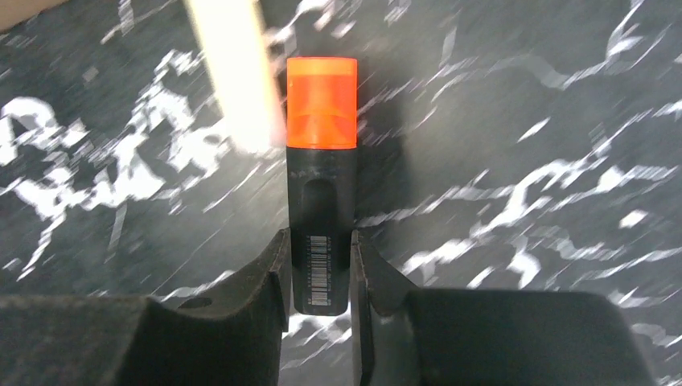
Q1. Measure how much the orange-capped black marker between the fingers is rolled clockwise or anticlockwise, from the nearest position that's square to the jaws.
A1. 2° clockwise

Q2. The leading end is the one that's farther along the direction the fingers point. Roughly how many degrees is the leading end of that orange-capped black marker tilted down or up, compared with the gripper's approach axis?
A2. 54° up

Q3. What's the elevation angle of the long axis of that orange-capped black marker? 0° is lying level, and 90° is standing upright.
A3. 2°

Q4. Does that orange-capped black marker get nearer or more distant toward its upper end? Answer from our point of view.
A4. nearer

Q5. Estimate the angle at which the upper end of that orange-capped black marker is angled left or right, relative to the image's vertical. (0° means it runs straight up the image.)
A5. 0°

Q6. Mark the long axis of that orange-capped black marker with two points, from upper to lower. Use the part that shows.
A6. (322, 57) and (320, 315)

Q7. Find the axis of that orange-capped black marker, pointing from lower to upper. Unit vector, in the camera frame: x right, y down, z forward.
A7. x=0.02, y=-0.97, z=-0.24

